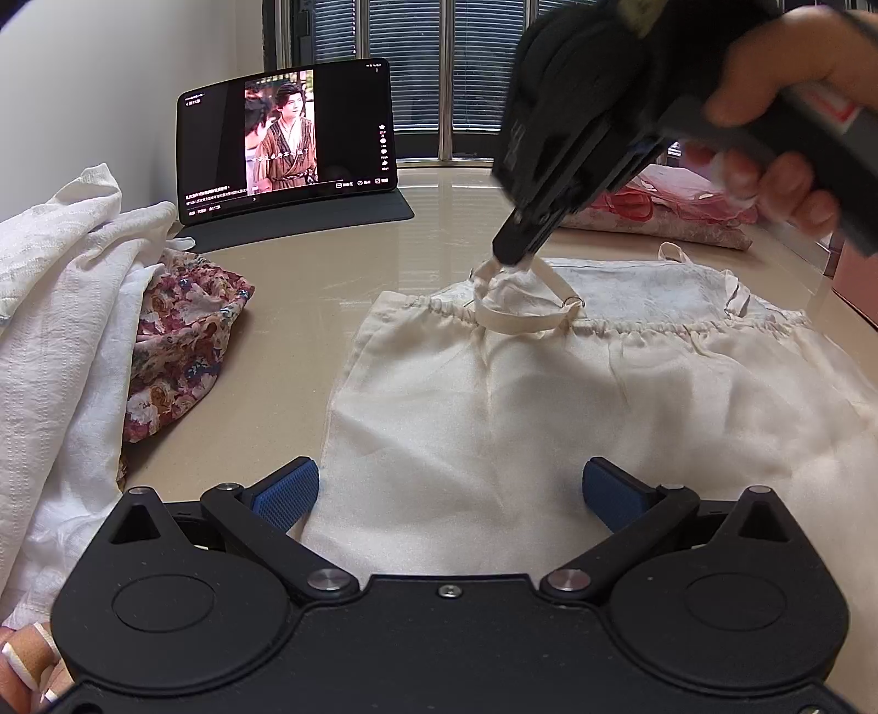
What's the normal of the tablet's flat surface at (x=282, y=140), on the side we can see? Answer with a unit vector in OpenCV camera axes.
[0.21, 0.26, -0.94]

